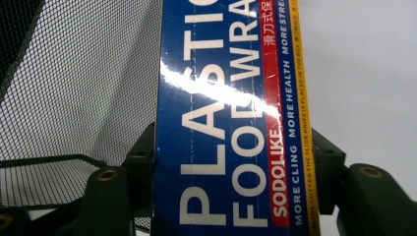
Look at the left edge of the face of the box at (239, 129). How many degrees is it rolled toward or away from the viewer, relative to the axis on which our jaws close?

5° away.

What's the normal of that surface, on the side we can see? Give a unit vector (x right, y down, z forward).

[-0.08, -0.17, -0.98]

